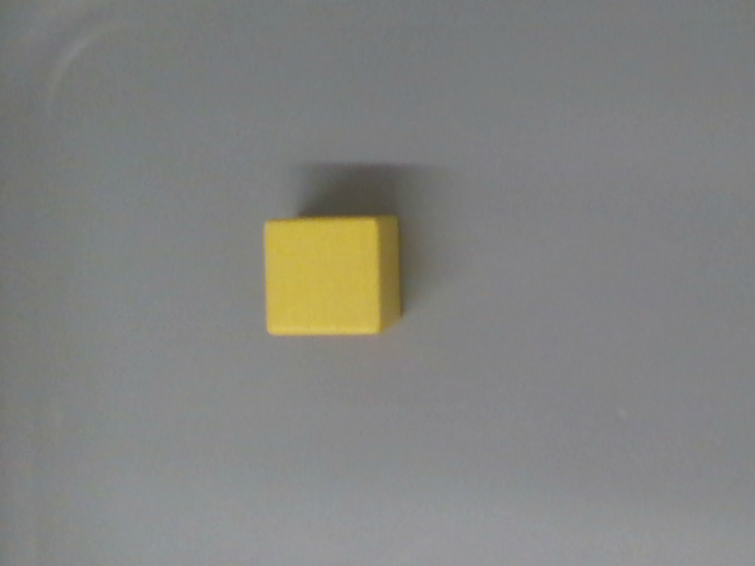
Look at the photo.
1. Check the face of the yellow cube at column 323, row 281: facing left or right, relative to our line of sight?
Left
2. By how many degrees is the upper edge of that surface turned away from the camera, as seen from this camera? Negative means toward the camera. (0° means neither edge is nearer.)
-4
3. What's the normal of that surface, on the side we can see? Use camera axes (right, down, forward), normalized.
[-0.13, 0.07, -0.99]
